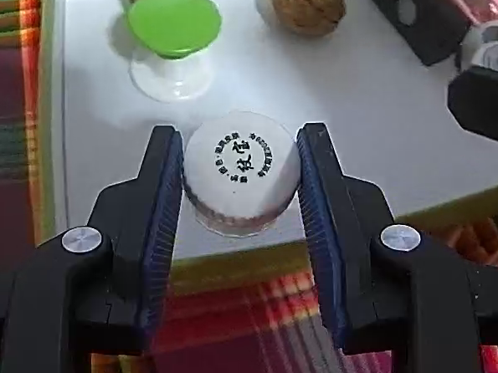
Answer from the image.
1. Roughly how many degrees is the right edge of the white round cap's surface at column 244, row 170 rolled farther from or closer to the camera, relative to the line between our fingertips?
farther from the camera by 3 deg
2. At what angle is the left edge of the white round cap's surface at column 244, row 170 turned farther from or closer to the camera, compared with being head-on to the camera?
closer to the camera by 5 deg
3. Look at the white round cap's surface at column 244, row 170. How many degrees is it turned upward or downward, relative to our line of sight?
upward by 21 deg
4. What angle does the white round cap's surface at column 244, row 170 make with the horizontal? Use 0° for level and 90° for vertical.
8 deg
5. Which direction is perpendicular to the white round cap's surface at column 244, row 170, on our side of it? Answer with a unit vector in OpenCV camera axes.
(0.08, -0.33, -0.94)
